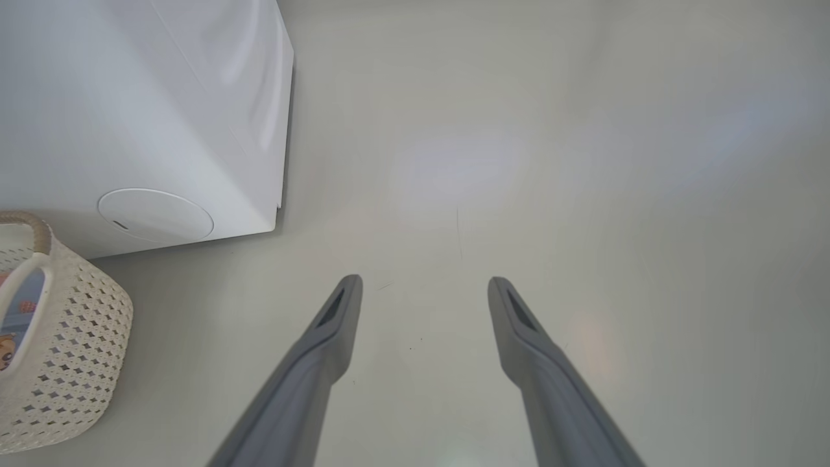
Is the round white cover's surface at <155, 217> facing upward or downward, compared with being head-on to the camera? down
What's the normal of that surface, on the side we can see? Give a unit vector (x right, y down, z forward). x=0.14, y=0.87, z=-0.48
